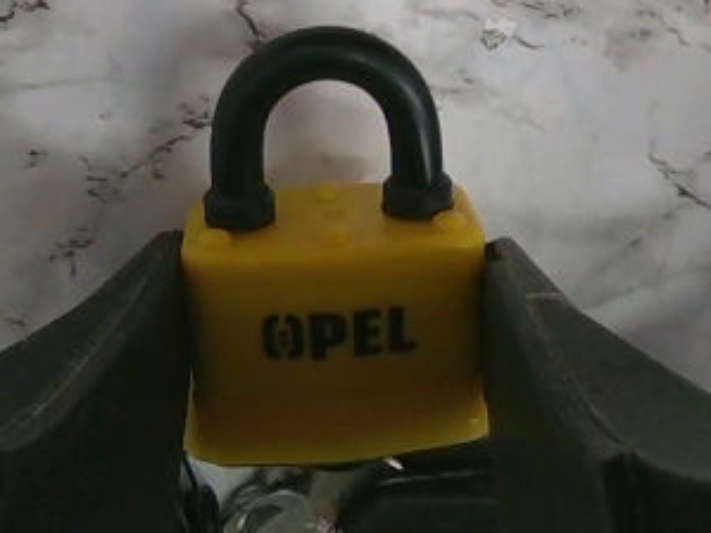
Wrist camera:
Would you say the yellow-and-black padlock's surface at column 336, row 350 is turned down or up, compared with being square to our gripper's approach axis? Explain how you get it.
Normal (right, down, forward): [0.11, 0.43, -0.89]
Fingers: [0.01, -0.84, 0.54]
Result: up
